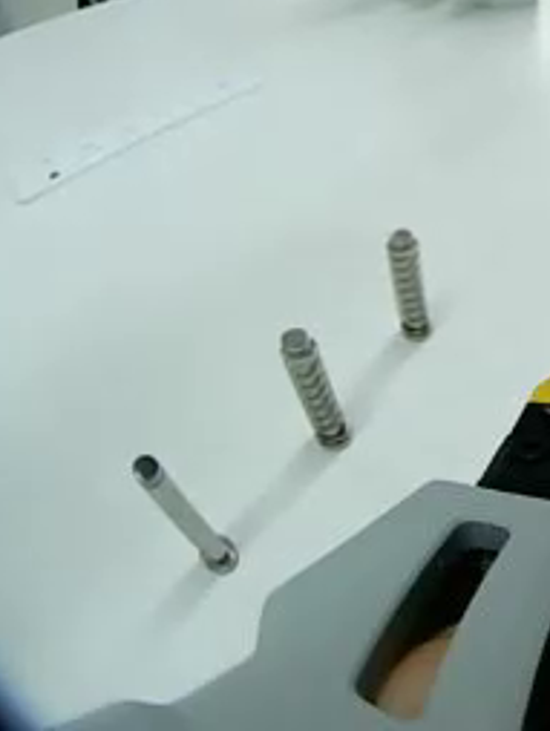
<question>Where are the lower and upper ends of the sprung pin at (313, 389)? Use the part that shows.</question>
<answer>(340, 447) and (290, 329)</answer>
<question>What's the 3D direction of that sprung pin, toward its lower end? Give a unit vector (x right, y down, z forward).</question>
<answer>[0.27, 0.67, 0.69]</answer>
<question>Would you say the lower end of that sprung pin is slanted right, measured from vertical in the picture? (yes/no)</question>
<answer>Yes</answer>
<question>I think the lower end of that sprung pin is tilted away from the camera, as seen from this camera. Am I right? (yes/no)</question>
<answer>Yes</answer>
